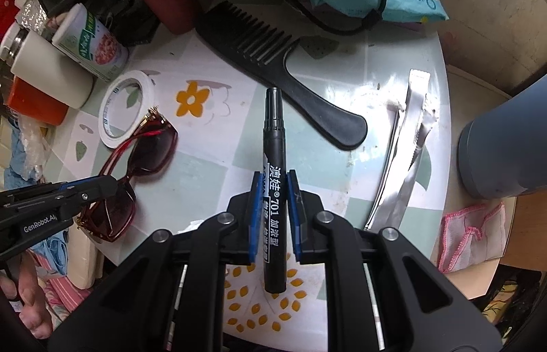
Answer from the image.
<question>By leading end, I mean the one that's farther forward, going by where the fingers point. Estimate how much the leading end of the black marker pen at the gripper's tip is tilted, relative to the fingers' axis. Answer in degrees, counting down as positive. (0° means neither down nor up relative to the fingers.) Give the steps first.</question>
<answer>Ends: upper (274, 87); lower (275, 293)
Axis, lower to upper (right, down, forward): (-0.01, -1.00, 0.05)
Fingers: (0.00, -0.47, 0.88)
Result: -59</answer>
